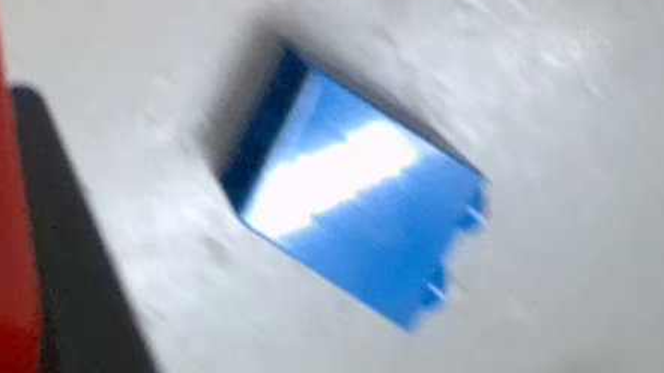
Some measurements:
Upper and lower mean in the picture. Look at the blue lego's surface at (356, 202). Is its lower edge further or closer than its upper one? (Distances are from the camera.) Further.
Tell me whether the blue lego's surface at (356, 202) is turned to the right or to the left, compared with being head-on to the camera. Right.
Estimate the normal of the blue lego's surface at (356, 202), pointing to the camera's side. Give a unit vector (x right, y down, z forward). x=0.28, y=0.36, z=-0.89
